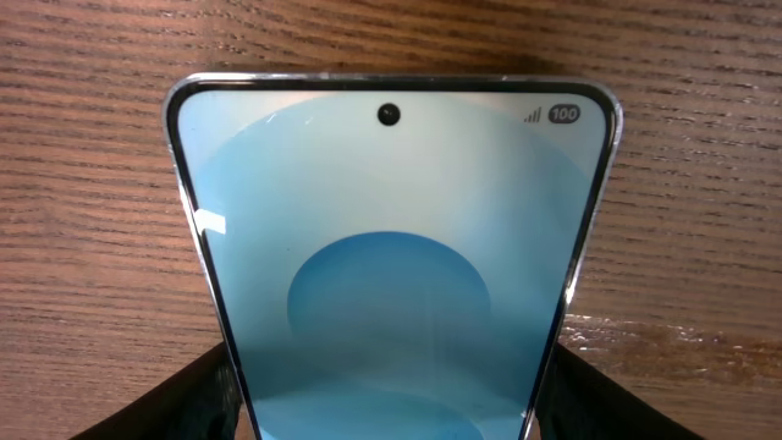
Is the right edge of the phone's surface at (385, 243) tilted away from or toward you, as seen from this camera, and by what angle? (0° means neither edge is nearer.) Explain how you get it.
Normal (right, down, forward): (-0.01, 0.47, -0.88)
Result: 1° toward
